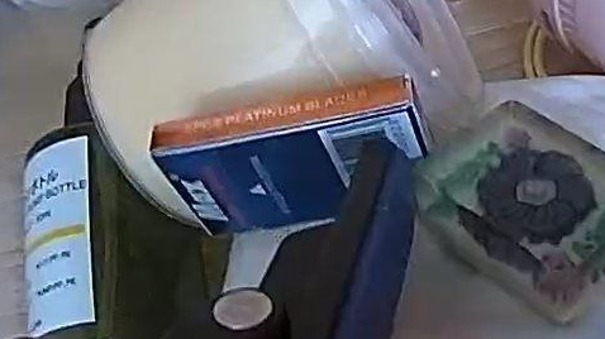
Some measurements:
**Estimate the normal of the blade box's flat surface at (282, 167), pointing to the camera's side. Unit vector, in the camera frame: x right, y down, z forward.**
[-0.10, 0.65, -0.75]

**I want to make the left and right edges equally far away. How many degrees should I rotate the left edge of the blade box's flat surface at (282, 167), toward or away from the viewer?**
turn it 9° toward the viewer

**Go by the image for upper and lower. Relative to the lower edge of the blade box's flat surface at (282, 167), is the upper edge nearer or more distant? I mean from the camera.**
nearer

